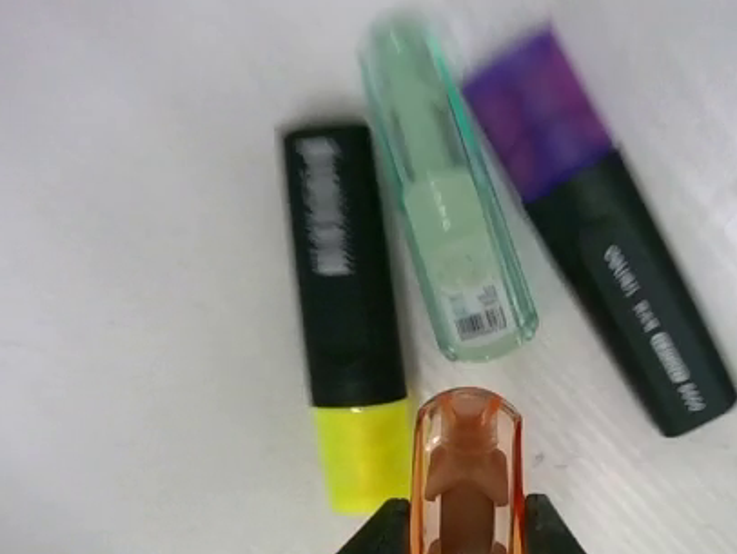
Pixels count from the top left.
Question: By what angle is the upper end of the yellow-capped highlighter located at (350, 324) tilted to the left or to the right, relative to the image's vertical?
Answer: to the left by 7 degrees

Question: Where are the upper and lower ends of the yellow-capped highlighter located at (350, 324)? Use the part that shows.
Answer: (326, 123) and (373, 512)

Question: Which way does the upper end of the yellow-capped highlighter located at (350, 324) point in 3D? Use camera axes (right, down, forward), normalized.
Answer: [-0.10, -0.99, -0.06]

